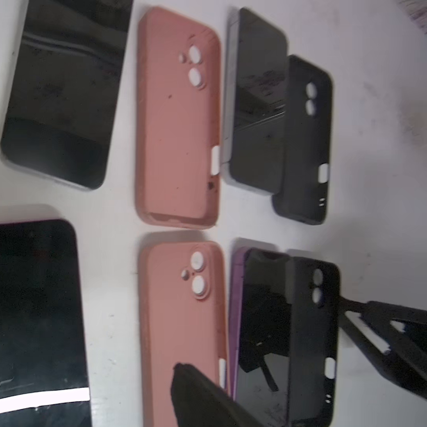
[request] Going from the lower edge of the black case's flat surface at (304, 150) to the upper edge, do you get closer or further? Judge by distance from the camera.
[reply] further
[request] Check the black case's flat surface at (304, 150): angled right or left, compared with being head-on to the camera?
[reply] right
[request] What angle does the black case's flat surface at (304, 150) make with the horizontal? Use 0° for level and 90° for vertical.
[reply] 1°
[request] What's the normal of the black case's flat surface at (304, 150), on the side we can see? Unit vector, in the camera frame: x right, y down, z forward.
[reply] [0.80, -0.09, -0.59]
